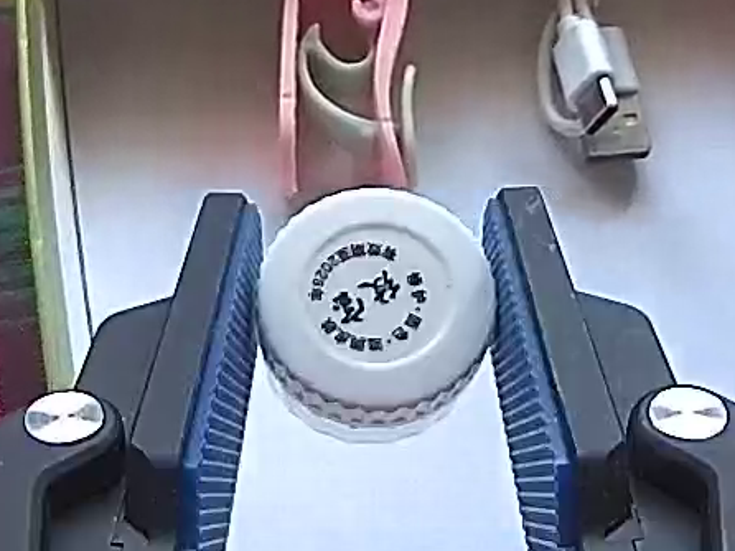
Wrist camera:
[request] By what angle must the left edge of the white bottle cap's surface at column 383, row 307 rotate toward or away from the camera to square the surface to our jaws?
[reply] Turn it 2° toward the camera.
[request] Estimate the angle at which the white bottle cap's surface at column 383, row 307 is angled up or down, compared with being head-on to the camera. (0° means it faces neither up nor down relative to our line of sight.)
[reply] 16° up.
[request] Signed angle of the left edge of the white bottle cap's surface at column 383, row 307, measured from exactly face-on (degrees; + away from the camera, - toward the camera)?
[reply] 1
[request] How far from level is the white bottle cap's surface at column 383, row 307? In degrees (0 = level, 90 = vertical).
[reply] 8°.
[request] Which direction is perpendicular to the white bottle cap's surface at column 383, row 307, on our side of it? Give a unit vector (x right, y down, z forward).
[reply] x=-0.02, y=-0.31, z=-0.95
